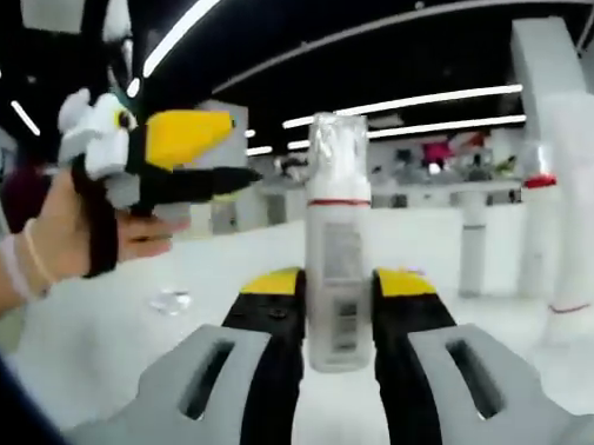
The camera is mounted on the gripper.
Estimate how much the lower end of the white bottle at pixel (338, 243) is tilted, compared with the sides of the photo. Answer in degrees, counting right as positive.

0

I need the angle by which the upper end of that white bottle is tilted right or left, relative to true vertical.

3 degrees right

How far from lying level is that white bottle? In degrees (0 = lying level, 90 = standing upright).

80 degrees

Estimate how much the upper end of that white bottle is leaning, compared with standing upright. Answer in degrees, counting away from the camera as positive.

10

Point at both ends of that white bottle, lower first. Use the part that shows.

(338, 371) and (338, 113)

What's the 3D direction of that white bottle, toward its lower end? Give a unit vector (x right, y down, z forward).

x=-0.02, y=1.00, z=0.02

